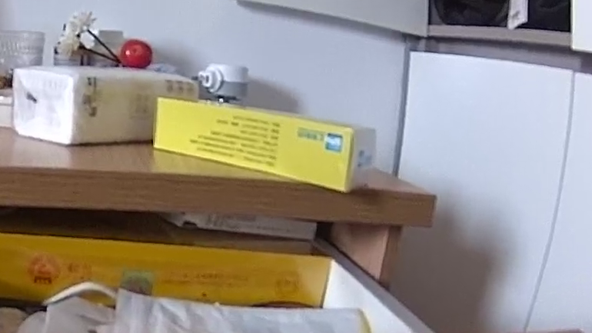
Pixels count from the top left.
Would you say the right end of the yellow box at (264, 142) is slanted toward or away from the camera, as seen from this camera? toward
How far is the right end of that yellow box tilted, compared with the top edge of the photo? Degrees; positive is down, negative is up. 13
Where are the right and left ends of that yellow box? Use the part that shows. (372, 168) and (155, 120)
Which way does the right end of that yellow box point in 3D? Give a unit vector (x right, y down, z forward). [0.89, 0.21, -0.40]
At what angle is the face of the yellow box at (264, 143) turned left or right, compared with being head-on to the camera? left by 28 degrees
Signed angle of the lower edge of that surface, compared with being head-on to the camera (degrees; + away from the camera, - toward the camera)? 3
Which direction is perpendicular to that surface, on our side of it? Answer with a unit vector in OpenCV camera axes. [-0.42, 0.08, -0.90]
